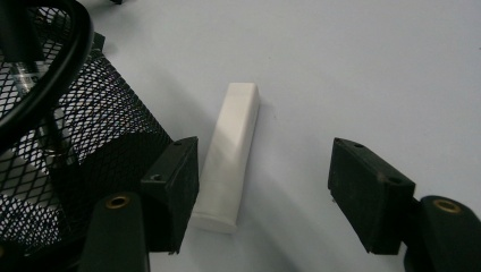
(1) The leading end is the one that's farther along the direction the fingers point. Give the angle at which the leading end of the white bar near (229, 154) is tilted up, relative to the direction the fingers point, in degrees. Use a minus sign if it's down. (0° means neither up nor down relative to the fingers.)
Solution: 41
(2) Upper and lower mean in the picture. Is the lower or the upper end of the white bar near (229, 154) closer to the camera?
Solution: The lower end.
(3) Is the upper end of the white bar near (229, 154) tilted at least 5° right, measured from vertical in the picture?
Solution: Yes.
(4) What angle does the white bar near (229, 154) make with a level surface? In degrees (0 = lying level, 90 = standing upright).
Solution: 1°.
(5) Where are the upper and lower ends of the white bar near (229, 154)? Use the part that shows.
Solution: (246, 81) and (211, 231)
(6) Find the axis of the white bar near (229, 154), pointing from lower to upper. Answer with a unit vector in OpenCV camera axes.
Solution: [0.18, -0.84, 0.52]
